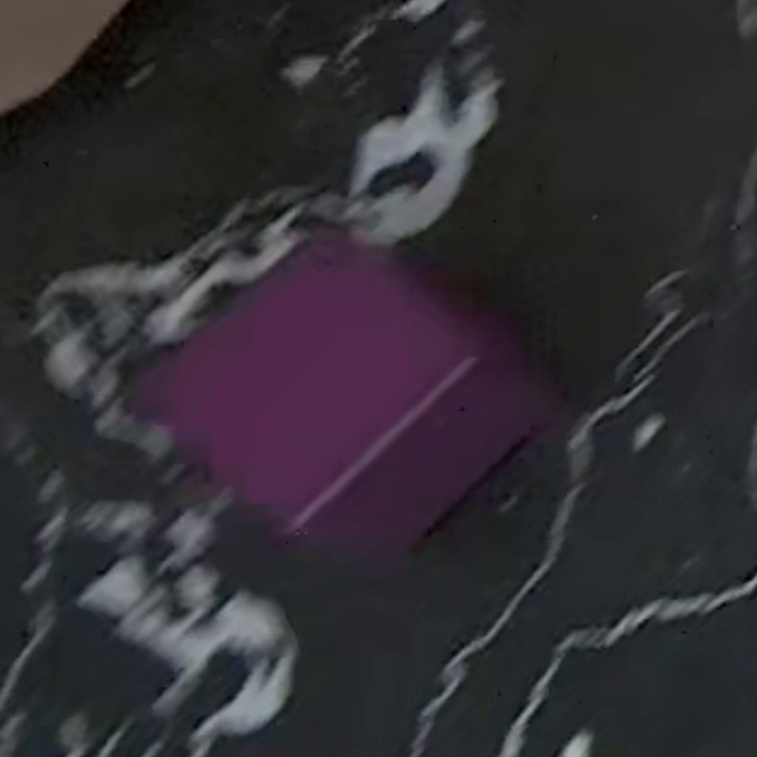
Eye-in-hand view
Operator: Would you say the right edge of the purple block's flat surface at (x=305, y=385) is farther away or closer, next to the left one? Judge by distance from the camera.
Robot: Closer.
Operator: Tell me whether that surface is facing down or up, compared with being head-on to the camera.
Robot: Up.
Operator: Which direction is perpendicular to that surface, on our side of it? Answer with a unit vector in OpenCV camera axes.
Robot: [-0.43, -0.18, -0.88]
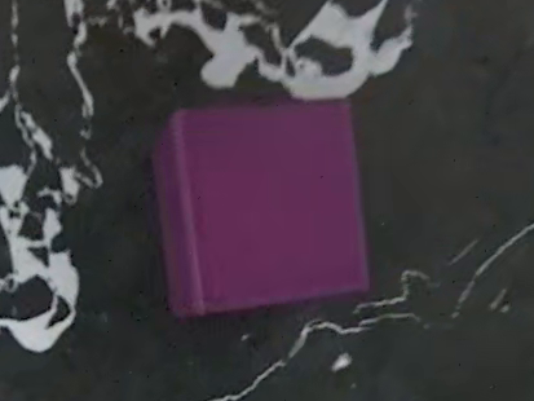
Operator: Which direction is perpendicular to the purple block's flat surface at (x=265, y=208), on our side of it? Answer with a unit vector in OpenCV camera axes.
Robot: [0.22, -0.12, -0.97]
